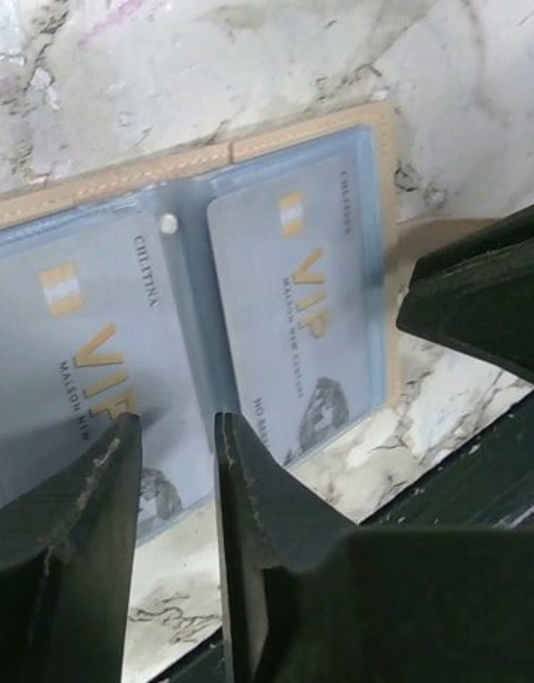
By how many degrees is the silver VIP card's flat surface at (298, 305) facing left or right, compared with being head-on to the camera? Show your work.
Normal (right, down, forward): [0.63, 0.25, -0.74]
Result: 43° right
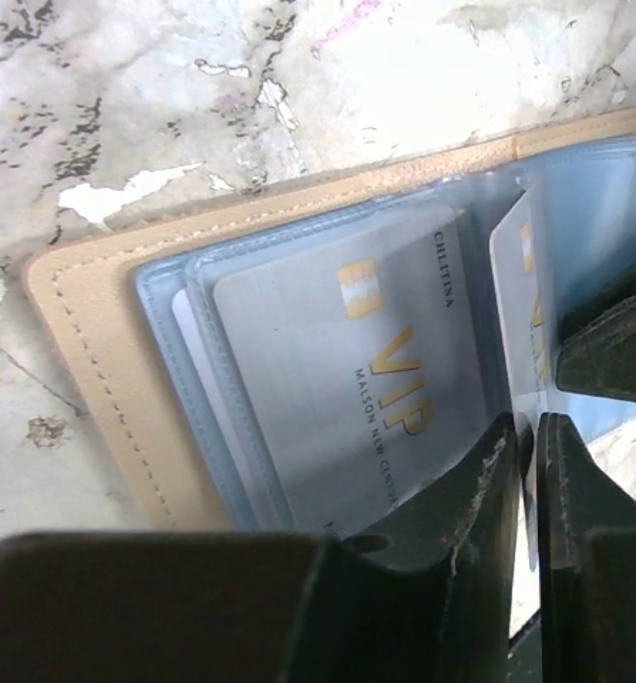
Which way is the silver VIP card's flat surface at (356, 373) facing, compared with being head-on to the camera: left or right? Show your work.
Normal (right, down, forward): [0.43, 0.19, -0.88]
Result: right
